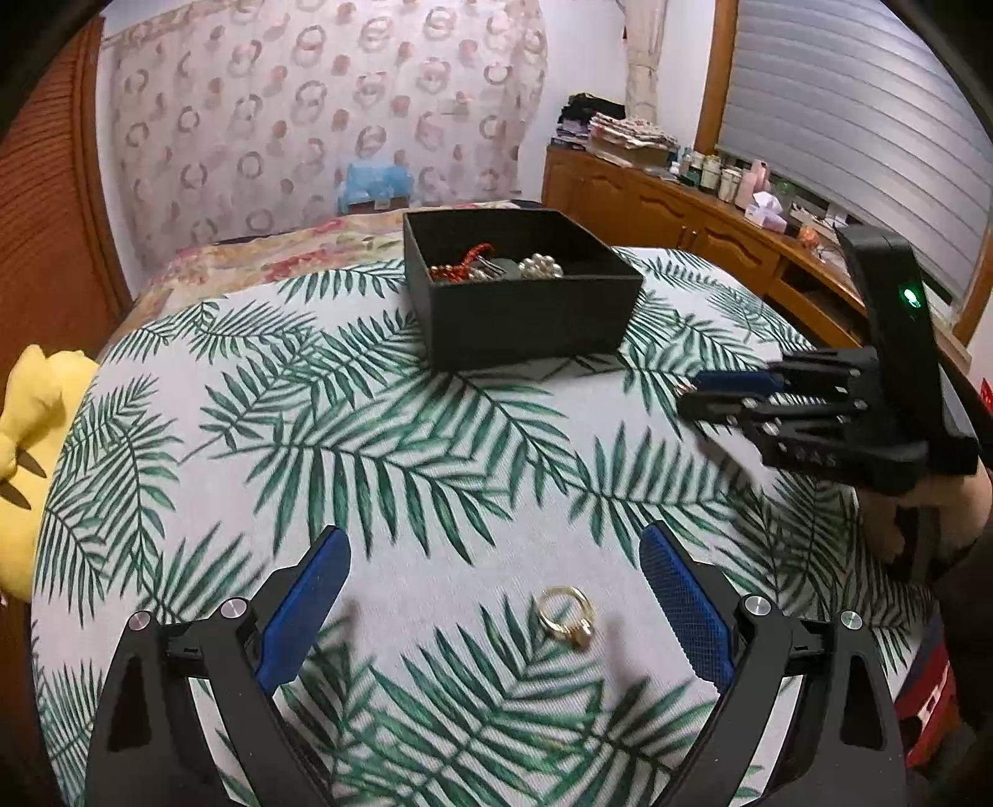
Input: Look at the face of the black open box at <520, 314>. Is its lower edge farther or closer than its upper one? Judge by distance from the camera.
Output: Farther
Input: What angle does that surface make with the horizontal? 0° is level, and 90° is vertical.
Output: 90 degrees
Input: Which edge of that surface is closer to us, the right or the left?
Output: The left edge
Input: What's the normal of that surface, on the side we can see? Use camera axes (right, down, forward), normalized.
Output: [0.30, 0.70, -0.64]
